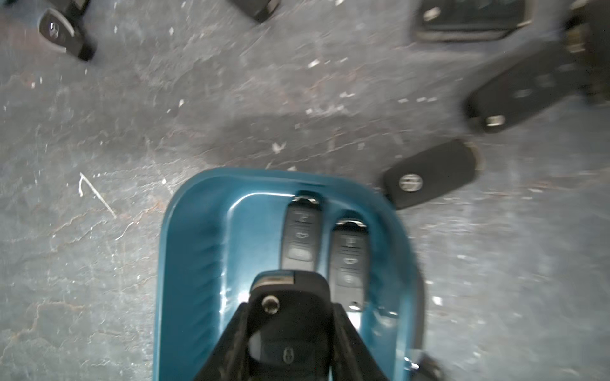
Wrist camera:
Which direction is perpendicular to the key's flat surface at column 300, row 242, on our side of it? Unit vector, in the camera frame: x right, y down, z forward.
x=-0.15, y=0.00, z=-0.99
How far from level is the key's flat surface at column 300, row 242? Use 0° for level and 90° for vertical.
3°.
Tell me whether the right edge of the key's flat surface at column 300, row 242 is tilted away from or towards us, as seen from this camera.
Towards.
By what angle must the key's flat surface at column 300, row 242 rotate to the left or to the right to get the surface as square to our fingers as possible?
Turn it 12° right.
